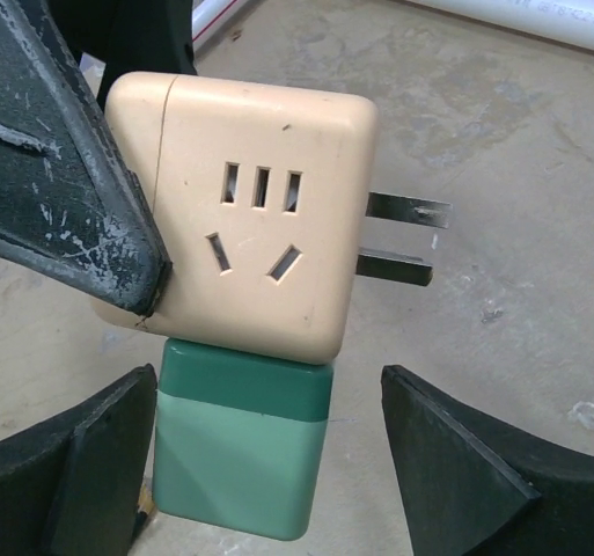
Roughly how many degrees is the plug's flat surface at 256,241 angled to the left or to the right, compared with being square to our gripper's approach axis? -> Left by 12 degrees.
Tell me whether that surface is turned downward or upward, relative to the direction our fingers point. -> Up.
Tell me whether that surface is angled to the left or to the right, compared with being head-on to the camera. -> Left.
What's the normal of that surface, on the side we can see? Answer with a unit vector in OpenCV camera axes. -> x=-0.12, y=0.12, z=-0.99
